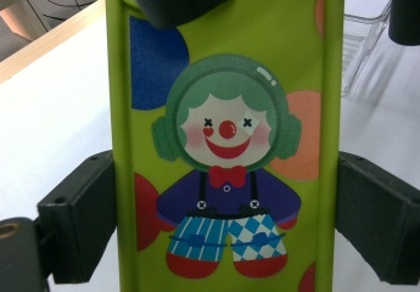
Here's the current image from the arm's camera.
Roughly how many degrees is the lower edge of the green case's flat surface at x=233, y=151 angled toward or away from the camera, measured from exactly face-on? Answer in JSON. {"direction": "away", "degrees": 8}
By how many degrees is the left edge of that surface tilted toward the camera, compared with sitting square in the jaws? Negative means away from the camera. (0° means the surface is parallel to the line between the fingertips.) 1
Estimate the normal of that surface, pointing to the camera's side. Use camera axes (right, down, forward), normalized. x=0.05, y=0.11, z=-0.99
